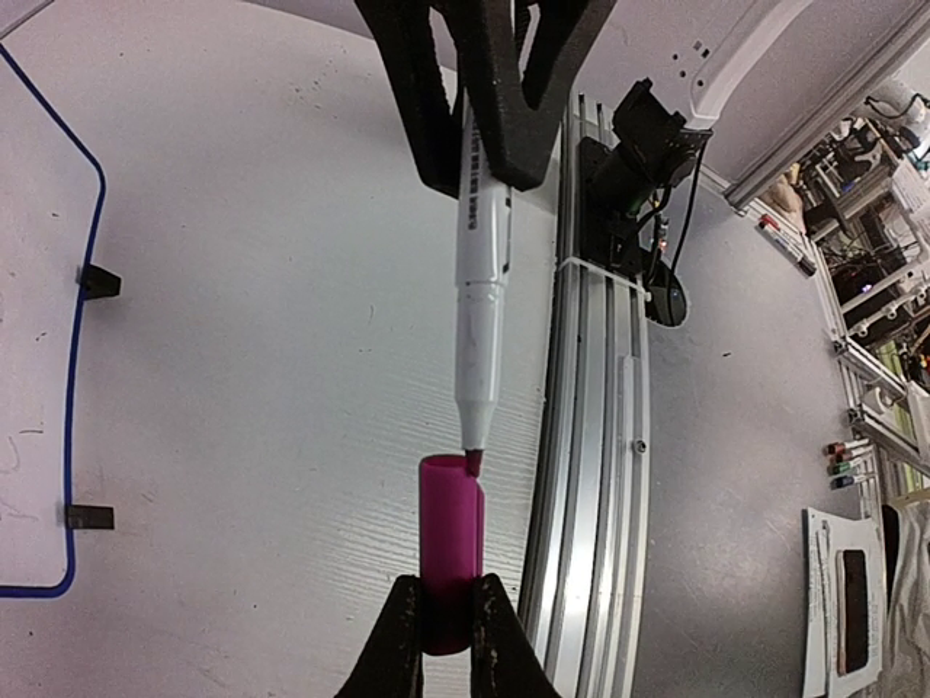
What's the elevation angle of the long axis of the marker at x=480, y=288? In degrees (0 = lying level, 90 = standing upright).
23 deg.
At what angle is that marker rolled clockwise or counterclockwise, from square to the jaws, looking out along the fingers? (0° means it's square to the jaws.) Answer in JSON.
{"direction": "clockwise", "degrees": 2}
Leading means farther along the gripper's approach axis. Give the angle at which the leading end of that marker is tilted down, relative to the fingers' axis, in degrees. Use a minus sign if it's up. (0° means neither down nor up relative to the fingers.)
-61
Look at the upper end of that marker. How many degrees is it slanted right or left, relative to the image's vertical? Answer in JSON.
{"direction": "right", "degrees": 1}
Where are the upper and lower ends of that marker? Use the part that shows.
x=482, y=101 and x=475, y=476
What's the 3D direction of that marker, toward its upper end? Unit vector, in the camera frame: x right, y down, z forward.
(0.02, -1.00, 0.05)
